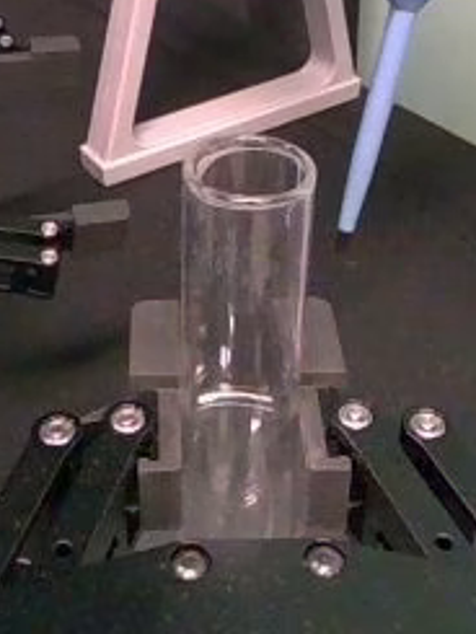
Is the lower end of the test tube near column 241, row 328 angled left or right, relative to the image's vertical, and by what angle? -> Left by 1 degree
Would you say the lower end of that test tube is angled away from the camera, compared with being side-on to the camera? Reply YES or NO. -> YES
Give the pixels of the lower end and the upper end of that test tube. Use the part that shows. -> column 237, row 540 and column 245, row 135
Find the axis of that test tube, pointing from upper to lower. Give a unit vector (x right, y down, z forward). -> x=-0.03, y=0.89, z=0.45
